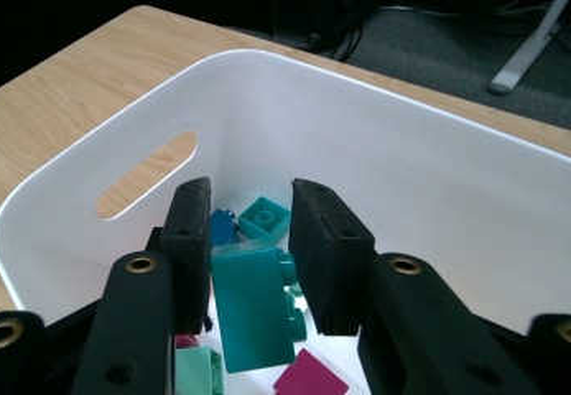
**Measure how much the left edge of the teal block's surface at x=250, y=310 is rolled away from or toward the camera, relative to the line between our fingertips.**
2 degrees away from the camera

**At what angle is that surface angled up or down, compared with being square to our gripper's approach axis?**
19 degrees up

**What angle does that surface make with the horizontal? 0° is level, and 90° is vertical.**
38 degrees

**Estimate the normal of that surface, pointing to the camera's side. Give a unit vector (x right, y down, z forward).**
x=0.15, y=-0.02, z=-0.99

